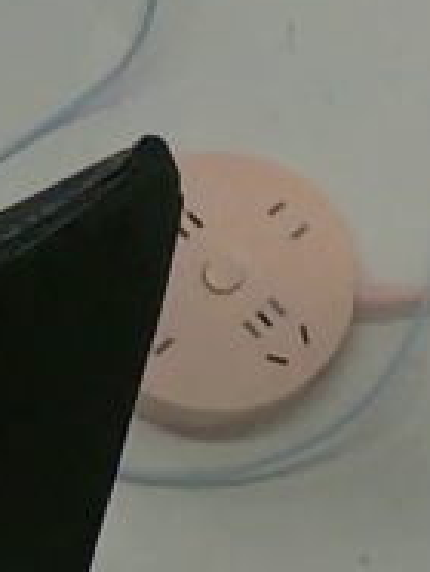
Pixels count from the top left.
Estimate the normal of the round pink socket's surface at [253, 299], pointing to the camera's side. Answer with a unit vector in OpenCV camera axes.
x=0.16, y=-0.31, z=-0.94
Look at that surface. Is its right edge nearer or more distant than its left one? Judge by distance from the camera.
more distant
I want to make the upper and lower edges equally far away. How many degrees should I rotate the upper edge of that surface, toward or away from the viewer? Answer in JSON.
{"turn": "toward", "degrees": 18}
